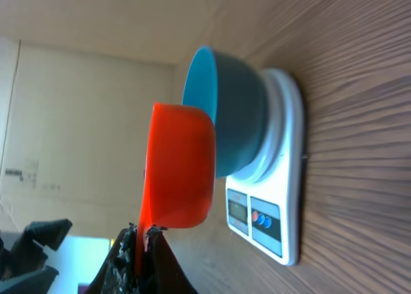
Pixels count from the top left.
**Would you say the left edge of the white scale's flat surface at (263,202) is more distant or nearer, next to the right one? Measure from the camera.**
more distant

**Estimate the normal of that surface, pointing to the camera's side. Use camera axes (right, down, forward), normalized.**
[-0.95, -0.01, -0.32]

